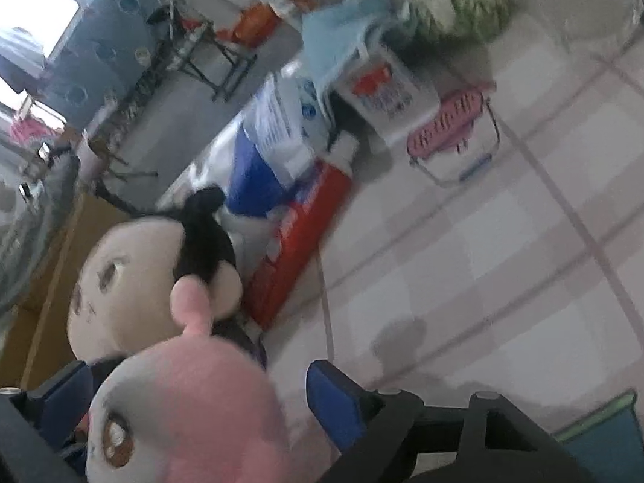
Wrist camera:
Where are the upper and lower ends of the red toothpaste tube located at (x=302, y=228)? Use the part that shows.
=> (x=353, y=136) and (x=249, y=320)
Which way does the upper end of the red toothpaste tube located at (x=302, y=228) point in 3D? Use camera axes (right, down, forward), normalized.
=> [0.50, -0.86, 0.01]
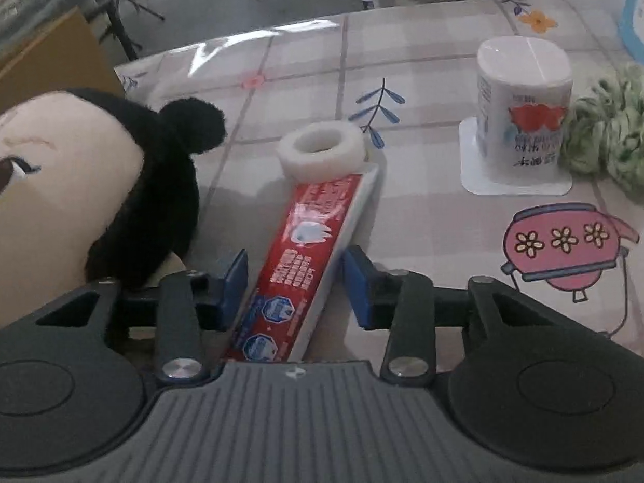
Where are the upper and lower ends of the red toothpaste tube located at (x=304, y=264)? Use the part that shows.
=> (x=350, y=154) and (x=255, y=373)
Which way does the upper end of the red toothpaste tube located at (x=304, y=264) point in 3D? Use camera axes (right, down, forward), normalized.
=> [0.32, -0.79, 0.52]
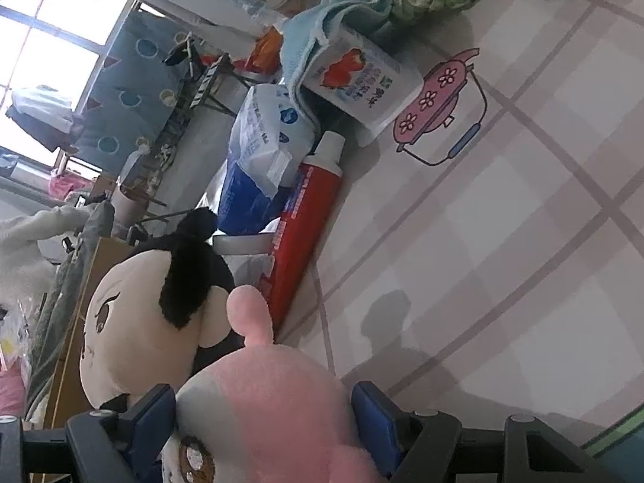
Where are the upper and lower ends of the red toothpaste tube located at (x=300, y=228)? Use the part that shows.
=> (x=334, y=132) and (x=266, y=324)
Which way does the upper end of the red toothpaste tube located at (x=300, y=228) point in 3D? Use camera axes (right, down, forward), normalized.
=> [0.34, -0.94, 0.04]
